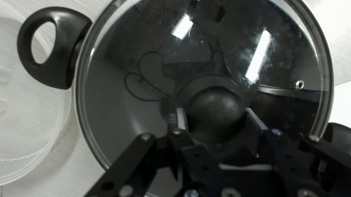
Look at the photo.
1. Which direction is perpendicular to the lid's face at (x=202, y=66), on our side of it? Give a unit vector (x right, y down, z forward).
(0.00, 0.16, -0.99)
